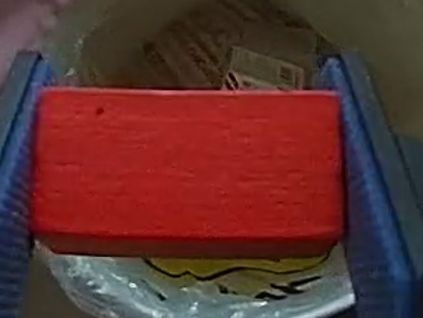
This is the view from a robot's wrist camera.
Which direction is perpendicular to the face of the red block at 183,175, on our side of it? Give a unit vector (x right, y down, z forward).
(0.02, -0.19, -0.98)
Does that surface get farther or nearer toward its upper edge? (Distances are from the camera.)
farther
